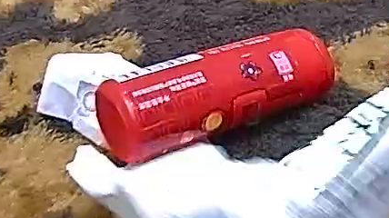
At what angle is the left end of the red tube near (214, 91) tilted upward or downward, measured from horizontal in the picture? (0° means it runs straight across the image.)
Down by 18 degrees
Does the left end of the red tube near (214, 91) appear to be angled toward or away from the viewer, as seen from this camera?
Toward
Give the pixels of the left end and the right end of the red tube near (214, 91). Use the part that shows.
(96, 133) and (333, 55)
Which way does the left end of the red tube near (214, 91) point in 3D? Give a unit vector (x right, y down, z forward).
[-0.84, 0.29, -0.46]
